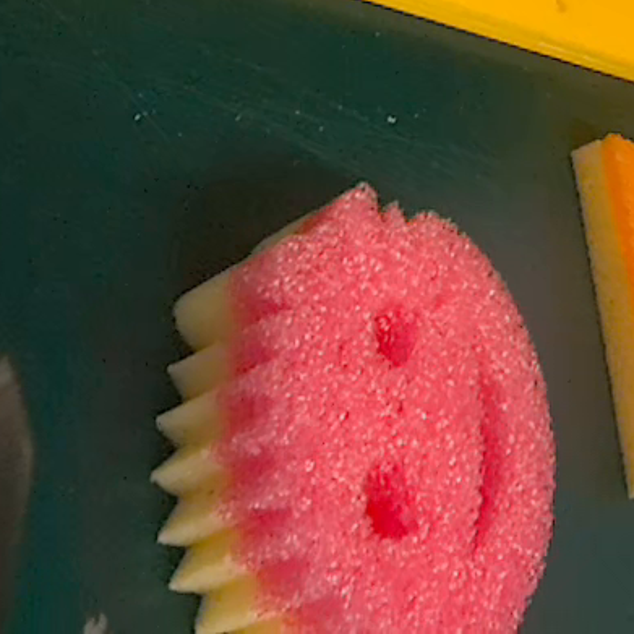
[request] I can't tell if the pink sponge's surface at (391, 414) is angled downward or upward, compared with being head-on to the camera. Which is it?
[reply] upward
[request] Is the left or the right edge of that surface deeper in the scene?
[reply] the right edge
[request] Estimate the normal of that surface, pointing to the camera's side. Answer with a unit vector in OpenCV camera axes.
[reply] x=0.65, y=-0.25, z=-0.72
